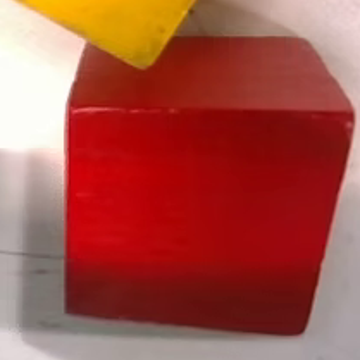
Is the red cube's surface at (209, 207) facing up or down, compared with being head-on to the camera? Down
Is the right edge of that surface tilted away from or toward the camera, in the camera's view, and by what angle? 5 deg away
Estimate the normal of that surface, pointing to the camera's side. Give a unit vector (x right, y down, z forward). [0.04, 0.44, -0.90]
